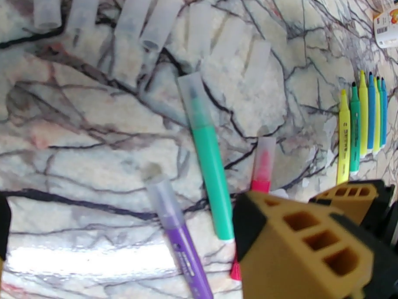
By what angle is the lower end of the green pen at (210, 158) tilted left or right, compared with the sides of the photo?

Right by 13°

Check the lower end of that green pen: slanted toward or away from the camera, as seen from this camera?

Away

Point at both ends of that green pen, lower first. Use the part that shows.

(226, 241) and (189, 74)

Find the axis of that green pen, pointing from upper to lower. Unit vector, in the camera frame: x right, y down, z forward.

[0.24, 0.93, 0.28]

